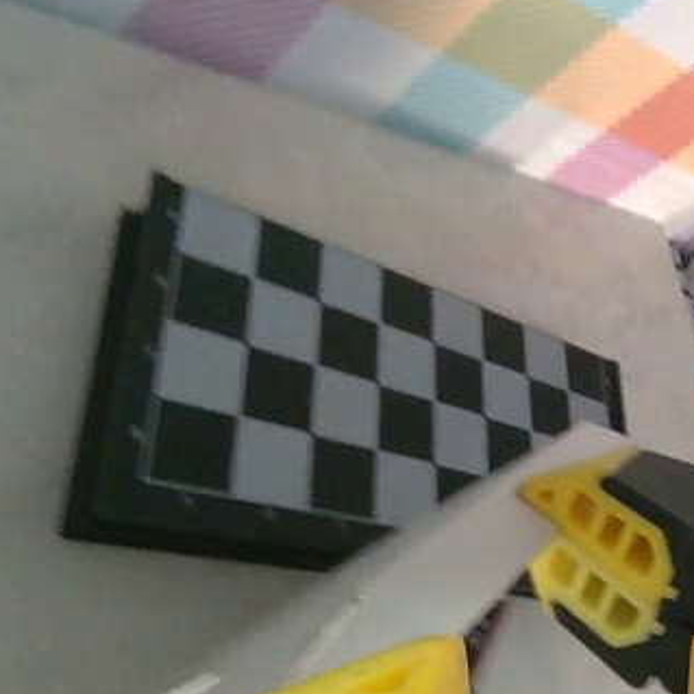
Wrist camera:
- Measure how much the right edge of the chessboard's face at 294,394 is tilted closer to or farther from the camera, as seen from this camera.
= 32 degrees farther.
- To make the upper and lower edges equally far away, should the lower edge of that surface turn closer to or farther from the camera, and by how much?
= Turn it 23 degrees farther from the camera.
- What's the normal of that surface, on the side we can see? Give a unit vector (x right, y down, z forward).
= [0.54, -0.37, -0.75]
